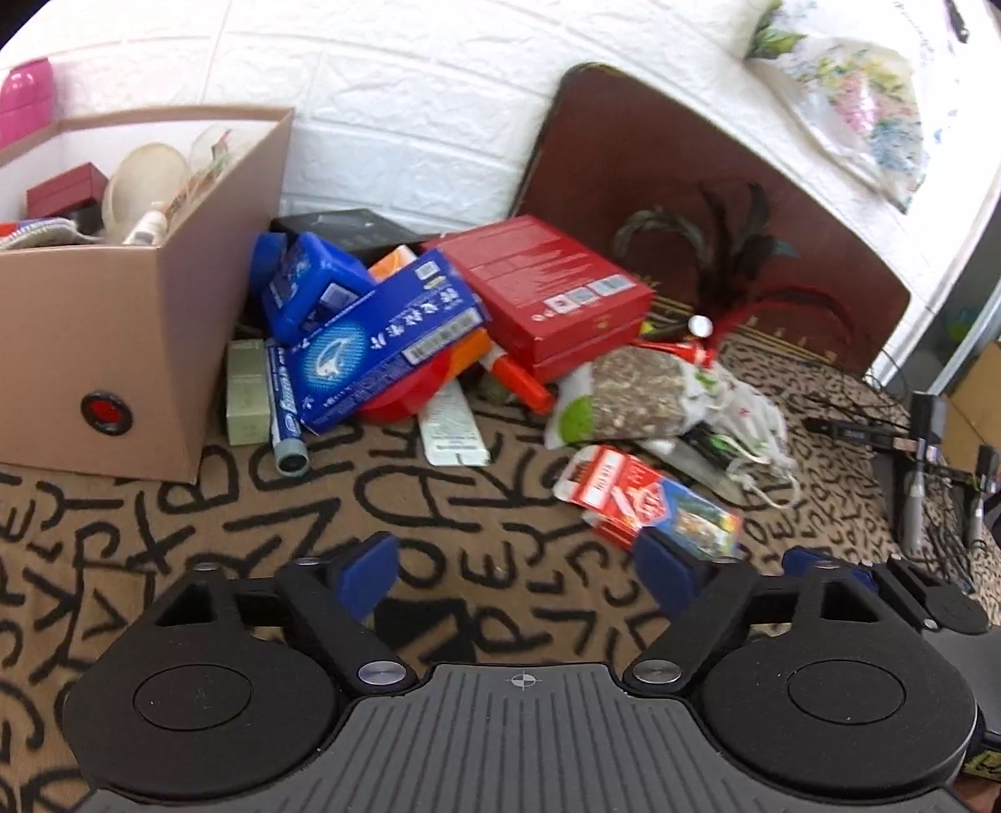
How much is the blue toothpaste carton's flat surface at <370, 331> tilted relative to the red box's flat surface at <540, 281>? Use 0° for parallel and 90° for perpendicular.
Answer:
24 degrees
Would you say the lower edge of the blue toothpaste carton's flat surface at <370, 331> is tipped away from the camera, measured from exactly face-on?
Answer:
No
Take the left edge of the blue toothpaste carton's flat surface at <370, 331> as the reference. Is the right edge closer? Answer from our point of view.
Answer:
Yes
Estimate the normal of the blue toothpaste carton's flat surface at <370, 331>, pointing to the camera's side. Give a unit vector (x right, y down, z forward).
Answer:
[-0.26, -0.42, -0.87]
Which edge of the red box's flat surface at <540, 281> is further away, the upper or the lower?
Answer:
Upper
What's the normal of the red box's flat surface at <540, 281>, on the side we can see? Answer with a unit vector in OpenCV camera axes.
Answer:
[0.03, -0.68, -0.74]
